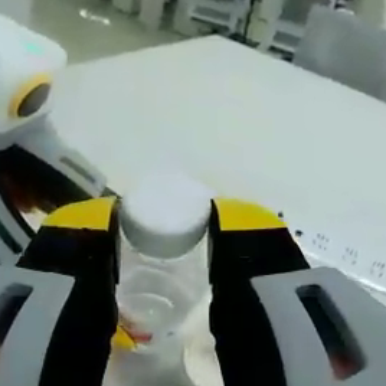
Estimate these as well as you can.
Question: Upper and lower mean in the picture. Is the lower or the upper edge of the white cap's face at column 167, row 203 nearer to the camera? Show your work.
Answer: Normal (right, down, forward): [0.17, -0.59, -0.79]
Result: The lower edge

